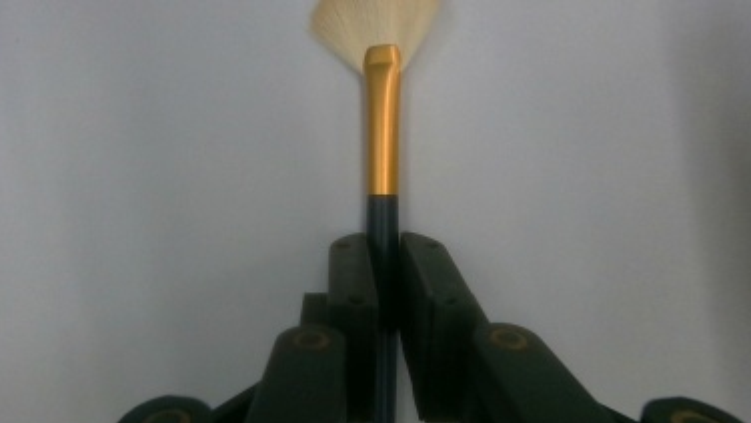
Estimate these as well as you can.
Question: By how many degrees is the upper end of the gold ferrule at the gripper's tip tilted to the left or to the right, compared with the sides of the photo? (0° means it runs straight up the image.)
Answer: 0 degrees

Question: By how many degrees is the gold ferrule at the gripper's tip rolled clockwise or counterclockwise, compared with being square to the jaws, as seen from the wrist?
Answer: 0 degrees

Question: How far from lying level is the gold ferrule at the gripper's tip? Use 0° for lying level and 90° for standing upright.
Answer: 1 degree

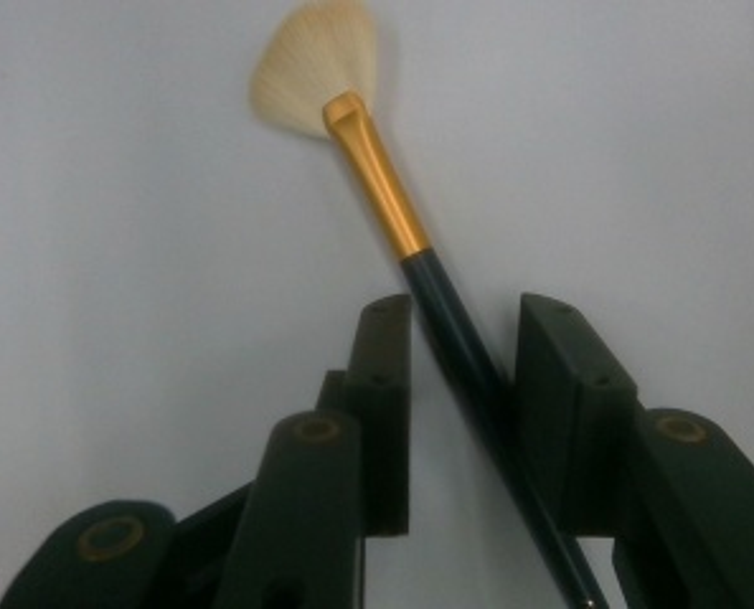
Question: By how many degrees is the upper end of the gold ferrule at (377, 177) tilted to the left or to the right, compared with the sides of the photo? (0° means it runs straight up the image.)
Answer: 26 degrees to the left

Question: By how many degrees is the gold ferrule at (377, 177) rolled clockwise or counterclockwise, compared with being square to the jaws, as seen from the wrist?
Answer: 28 degrees counterclockwise

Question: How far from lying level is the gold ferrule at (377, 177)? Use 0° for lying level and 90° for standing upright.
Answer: 2 degrees

